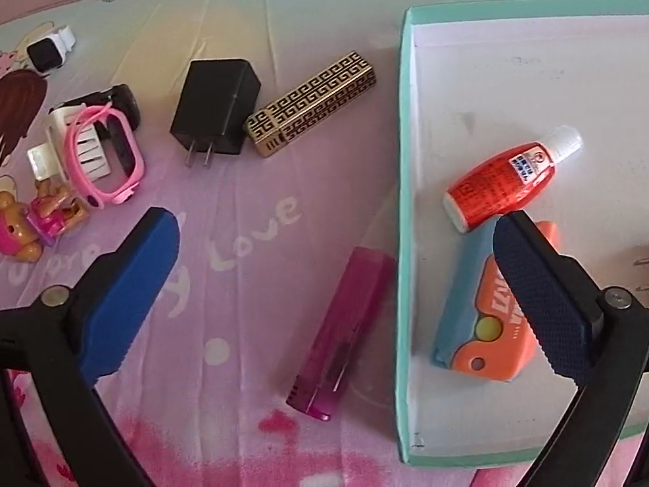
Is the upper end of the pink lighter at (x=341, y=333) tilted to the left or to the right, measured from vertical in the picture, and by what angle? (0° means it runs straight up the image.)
To the right by 24 degrees.
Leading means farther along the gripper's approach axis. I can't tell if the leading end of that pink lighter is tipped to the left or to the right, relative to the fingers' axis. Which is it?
To the right.
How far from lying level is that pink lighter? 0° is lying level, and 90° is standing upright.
2 degrees.
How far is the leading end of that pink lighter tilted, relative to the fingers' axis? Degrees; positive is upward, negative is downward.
38
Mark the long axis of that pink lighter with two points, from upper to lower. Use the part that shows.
(x=376, y=250) and (x=303, y=413)
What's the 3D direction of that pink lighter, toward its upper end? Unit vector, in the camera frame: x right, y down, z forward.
[0.40, -0.88, 0.25]
